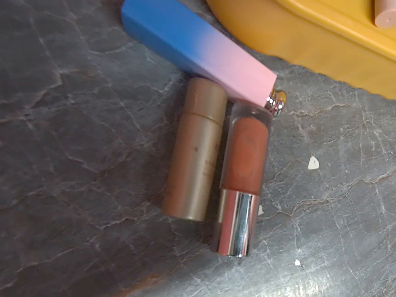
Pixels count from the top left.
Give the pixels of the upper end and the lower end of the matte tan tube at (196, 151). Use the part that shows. (209, 80) and (183, 219)
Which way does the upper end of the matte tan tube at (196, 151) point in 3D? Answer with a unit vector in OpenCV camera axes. x=0.23, y=-0.96, z=0.15
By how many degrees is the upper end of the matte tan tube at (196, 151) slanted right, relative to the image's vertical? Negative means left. 11
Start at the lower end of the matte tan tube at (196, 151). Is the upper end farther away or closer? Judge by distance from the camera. Farther away.
